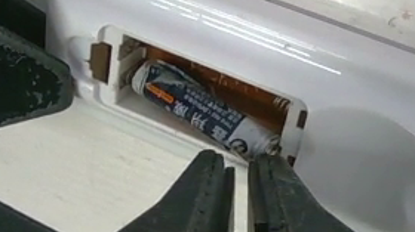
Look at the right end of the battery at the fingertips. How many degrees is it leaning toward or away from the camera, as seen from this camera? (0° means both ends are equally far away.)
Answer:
Toward by 20 deg
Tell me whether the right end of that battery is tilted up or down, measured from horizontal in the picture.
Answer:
Down
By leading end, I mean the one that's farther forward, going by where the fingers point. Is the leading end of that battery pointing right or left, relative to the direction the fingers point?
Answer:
Left
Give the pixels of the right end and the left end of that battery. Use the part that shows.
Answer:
(275,157) and (138,66)
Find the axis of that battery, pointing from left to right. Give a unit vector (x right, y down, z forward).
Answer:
[0.78, 0.53, -0.33]
